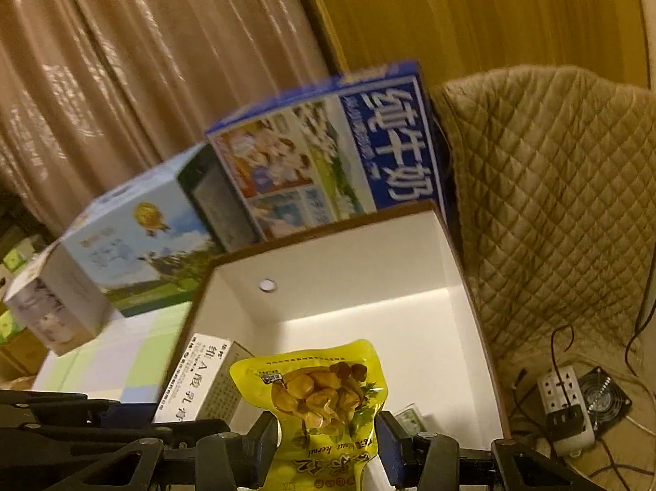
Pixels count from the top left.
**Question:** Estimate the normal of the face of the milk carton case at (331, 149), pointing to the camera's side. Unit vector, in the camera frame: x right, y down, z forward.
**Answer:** (-0.23, 0.61, -0.76)

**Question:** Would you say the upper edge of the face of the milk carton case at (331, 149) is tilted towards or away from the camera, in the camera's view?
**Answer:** Towards the camera.

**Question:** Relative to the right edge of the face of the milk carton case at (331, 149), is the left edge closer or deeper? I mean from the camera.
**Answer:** Deeper.

